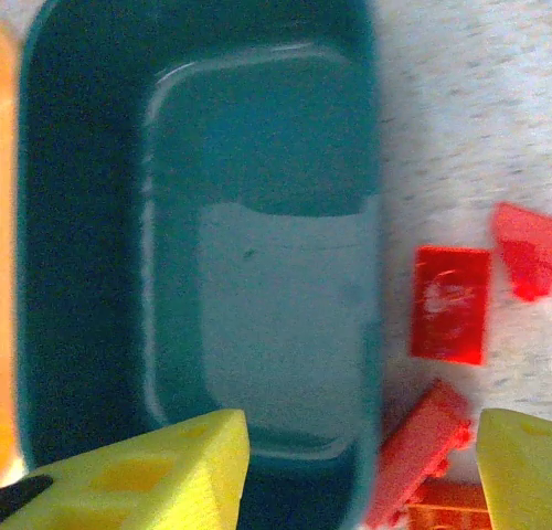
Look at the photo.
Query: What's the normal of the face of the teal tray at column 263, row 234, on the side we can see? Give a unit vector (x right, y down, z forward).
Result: (-0.46, 0.00, -0.89)
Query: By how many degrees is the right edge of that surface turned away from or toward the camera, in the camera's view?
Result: Toward the camera by 29 degrees.
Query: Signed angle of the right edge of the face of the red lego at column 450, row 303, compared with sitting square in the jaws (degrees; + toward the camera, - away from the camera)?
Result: 15
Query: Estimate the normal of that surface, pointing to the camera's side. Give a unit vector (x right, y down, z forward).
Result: (-0.44, -0.03, -0.90)
